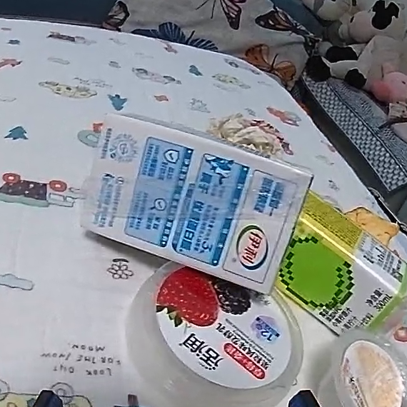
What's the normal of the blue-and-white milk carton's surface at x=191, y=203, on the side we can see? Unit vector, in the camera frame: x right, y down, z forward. (-0.21, 0.13, -0.97)
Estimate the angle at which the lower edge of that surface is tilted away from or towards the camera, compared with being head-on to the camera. 8 deg away.
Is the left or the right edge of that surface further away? Left.
